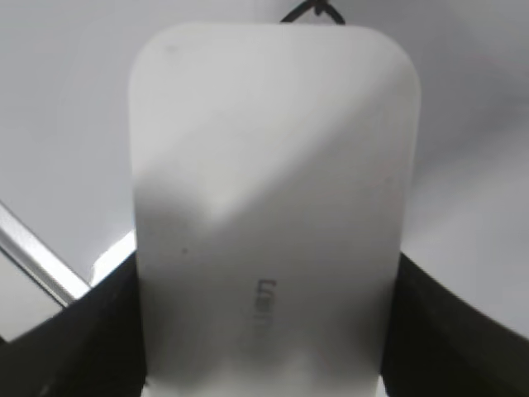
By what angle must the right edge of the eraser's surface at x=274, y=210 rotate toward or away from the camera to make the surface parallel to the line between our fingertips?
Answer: turn it 1° away from the camera
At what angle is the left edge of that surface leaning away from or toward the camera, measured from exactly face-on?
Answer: 2° toward the camera
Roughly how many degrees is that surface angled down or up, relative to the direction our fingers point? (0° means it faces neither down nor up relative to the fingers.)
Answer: 11° up
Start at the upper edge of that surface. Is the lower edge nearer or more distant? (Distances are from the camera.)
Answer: more distant
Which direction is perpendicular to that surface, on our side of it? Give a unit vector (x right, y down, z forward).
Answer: x=0.01, y=0.28, z=-0.96
